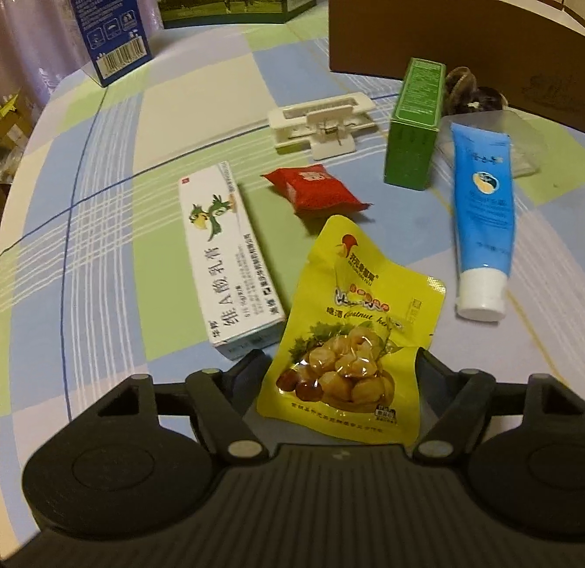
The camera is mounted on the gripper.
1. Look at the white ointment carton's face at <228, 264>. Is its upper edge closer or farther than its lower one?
Farther
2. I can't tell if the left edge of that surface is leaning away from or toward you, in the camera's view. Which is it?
Away
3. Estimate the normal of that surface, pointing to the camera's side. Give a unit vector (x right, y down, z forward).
[-0.13, -0.47, -0.87]
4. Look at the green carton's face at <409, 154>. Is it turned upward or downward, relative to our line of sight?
Down
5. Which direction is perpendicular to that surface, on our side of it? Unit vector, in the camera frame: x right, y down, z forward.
[-0.32, 0.85, -0.41]
